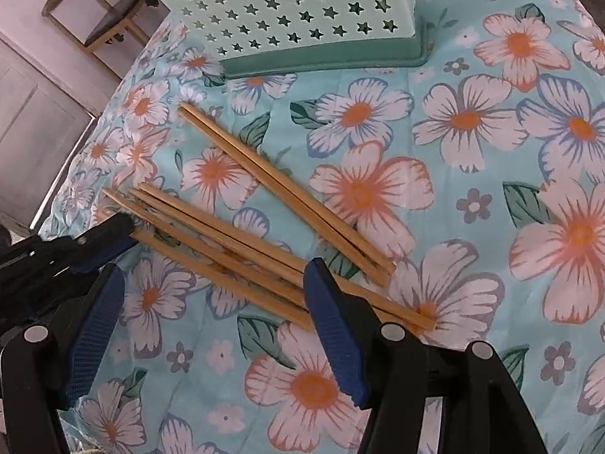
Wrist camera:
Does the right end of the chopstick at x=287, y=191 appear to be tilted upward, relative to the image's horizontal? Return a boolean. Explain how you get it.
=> Ends: right x=391, y=280; left x=179, y=105
Result: false
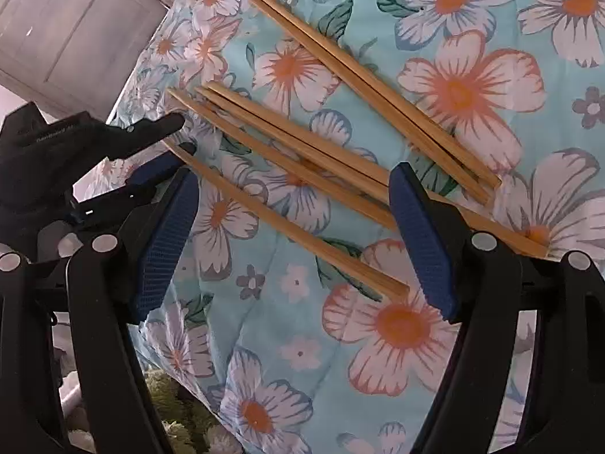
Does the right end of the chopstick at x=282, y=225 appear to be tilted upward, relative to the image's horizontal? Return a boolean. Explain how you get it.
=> Ends: right x=407, y=296; left x=164, y=141
Result: false
